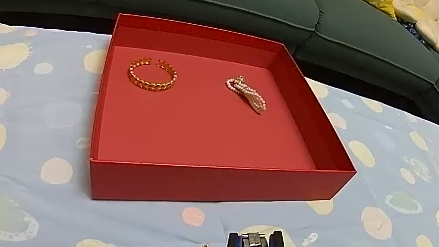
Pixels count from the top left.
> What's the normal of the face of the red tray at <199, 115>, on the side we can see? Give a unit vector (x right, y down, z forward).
(0.30, -0.70, -0.65)
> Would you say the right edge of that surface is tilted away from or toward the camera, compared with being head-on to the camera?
away from the camera
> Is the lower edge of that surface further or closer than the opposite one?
closer
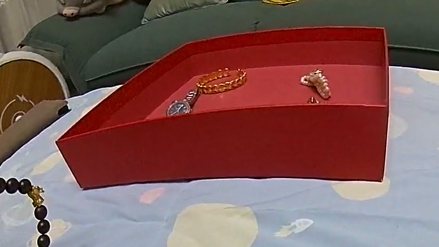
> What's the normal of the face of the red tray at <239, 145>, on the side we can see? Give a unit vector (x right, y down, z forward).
(-0.35, 0.49, -0.80)
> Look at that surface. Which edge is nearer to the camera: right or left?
the right edge
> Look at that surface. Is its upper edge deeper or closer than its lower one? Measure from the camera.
closer
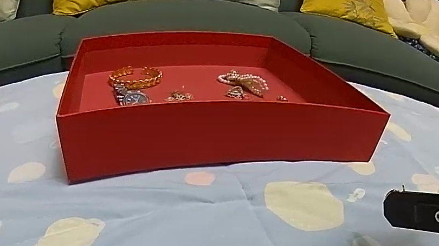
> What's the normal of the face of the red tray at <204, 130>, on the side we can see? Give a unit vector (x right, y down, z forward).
(0.28, 0.47, -0.84)
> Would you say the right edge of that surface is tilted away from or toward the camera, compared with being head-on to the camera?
away from the camera
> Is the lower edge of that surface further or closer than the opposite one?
further
